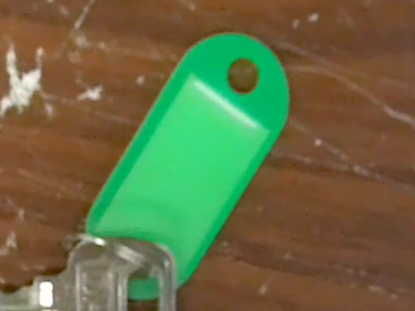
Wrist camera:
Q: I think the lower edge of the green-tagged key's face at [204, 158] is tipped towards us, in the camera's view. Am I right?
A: yes
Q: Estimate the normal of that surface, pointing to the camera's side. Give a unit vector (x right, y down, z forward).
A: x=0.18, y=-0.20, z=-0.96
